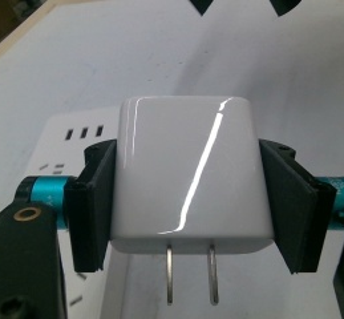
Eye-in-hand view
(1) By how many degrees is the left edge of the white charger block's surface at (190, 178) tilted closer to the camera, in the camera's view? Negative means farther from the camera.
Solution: 4
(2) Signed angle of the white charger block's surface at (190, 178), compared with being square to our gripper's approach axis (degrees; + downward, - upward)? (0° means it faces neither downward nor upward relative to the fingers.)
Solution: -43
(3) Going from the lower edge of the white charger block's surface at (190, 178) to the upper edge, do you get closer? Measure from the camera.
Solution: nope
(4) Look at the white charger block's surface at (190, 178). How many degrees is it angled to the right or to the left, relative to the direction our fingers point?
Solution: 2 deg to the left
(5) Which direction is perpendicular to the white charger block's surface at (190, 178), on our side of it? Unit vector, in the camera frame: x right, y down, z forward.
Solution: [0.01, -0.43, -0.90]
